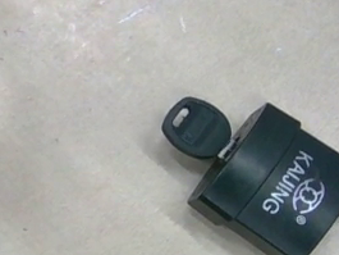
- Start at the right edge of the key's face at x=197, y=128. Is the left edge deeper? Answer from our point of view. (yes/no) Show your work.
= Normal (right, down, forward): x=0.19, y=-0.31, z=-0.93
Result: No.
